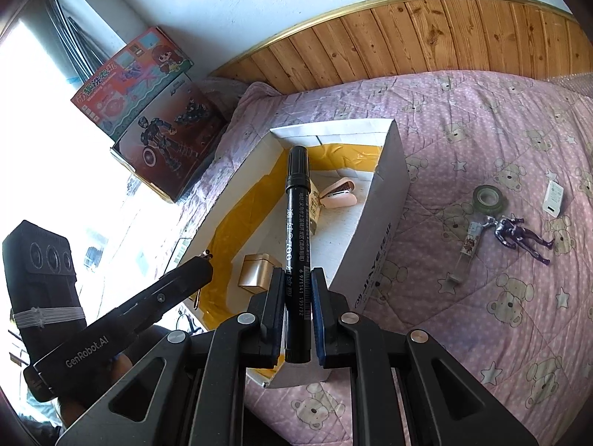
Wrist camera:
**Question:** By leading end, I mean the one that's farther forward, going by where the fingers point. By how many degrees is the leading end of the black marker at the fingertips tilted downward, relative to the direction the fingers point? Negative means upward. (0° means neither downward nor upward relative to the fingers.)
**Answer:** -50

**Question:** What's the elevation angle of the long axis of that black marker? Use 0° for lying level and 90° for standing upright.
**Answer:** 11°

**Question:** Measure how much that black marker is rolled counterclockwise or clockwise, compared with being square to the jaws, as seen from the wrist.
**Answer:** 1° CW

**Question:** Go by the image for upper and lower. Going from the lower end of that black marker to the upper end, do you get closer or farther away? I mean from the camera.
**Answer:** farther away

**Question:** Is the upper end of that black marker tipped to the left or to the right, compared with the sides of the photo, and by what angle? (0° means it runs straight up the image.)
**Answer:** 1° right

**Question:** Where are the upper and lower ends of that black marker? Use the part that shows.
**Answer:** column 299, row 146 and column 297, row 363

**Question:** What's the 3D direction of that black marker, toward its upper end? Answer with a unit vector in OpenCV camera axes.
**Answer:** [0.01, -0.92, 0.39]

